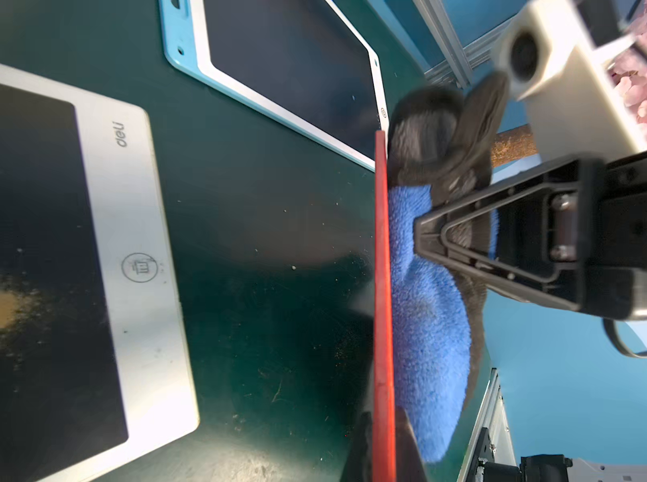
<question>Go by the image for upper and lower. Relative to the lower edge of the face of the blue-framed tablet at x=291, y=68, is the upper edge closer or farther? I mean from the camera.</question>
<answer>Farther.</answer>
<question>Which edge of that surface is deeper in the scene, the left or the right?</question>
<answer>Right.</answer>
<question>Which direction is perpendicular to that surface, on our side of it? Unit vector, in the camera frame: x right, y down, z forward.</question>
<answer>x=0.71, y=-0.22, z=-0.67</answer>
